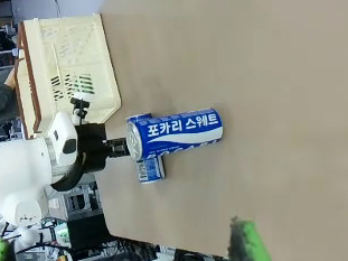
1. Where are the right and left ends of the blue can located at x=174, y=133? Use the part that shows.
x=222, y=124 and x=126, y=142
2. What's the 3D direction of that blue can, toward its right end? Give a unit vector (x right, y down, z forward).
[0.94, -0.17, 0.30]
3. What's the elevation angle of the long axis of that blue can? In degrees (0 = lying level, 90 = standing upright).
81 degrees
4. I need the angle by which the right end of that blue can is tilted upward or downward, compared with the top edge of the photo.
up by 11 degrees
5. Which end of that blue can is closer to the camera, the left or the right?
left
